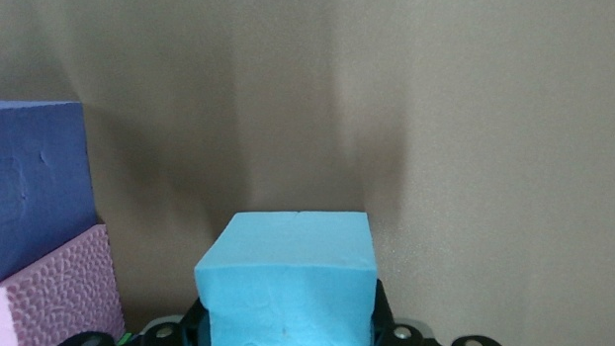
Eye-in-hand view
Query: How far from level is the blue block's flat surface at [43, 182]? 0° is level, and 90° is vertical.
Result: 90°
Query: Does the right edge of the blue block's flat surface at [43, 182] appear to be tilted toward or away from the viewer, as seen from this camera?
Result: away
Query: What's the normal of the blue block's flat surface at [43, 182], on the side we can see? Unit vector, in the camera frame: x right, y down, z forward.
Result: (1.00, 0.00, -0.07)
